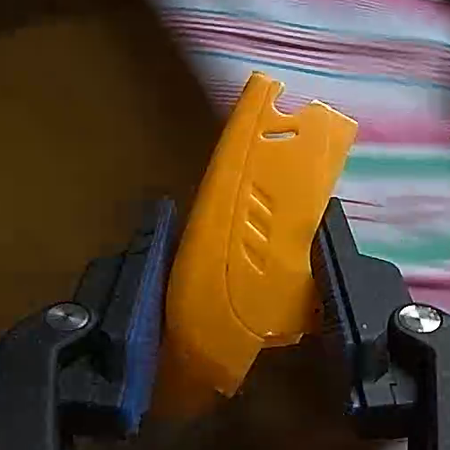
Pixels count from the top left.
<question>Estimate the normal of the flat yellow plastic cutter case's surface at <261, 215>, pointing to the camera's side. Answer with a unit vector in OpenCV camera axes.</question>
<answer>x=0.11, y=-0.31, z=-0.94</answer>
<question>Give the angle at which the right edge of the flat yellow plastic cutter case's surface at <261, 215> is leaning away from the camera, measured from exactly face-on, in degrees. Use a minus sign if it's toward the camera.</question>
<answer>10</answer>
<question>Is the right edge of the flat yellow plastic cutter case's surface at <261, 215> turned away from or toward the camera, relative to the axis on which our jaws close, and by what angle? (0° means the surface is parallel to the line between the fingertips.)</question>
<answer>away from the camera by 6°</answer>
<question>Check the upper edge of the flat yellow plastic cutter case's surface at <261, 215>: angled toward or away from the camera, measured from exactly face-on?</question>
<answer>away from the camera</answer>
